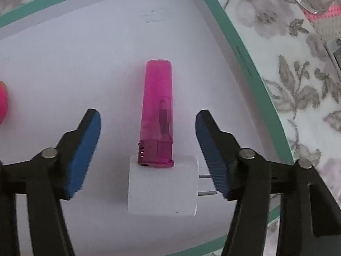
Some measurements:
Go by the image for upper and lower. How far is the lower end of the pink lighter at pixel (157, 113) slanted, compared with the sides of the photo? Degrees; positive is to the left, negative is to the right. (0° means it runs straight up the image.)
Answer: 2
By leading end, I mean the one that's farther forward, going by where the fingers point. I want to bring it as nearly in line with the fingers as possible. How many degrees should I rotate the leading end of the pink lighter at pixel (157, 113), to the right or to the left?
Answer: turn it left by 4°
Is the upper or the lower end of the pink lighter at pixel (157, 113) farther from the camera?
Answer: upper
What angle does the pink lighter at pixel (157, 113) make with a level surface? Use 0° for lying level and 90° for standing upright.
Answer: 18°
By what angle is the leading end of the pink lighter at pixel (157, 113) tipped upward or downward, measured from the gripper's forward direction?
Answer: up by 32°
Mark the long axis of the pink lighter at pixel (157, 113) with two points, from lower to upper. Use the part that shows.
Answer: (154, 167) and (159, 59)
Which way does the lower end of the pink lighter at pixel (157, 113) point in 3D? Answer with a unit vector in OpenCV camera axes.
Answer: [0.00, 0.92, -0.40]
